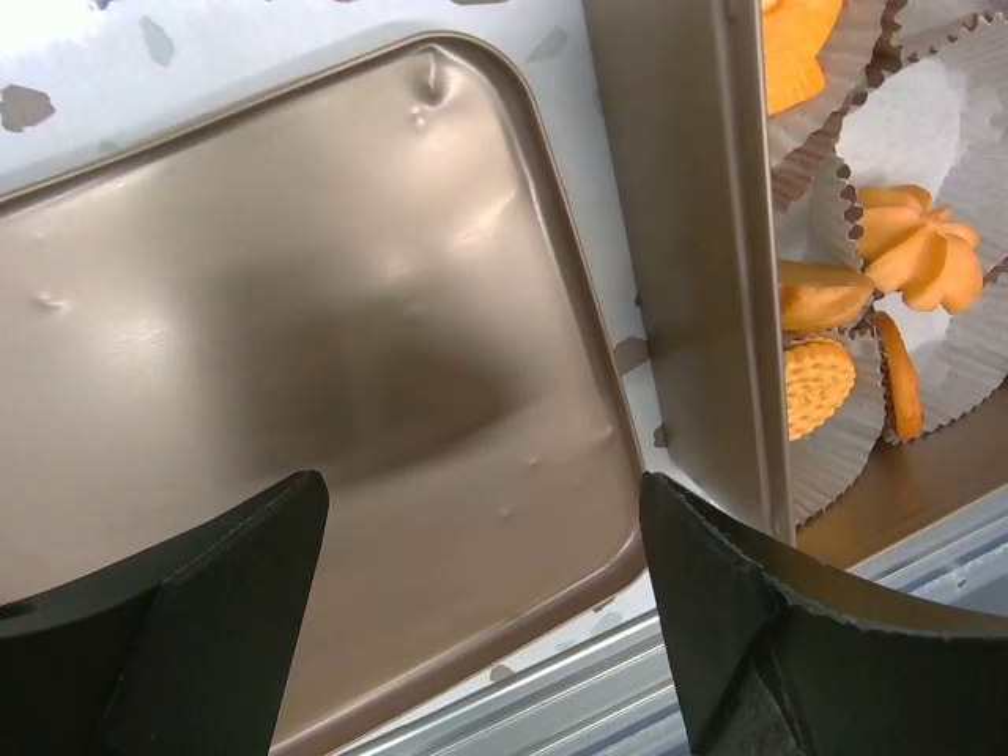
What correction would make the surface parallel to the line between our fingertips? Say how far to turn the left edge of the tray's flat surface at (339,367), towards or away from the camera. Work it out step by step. Normal (right, down, forward): x=0.30, y=0.40, z=-0.87
Line between the fingertips: x=1.00, y=0.00, z=0.00
Result: Turn it 18 degrees away from the camera
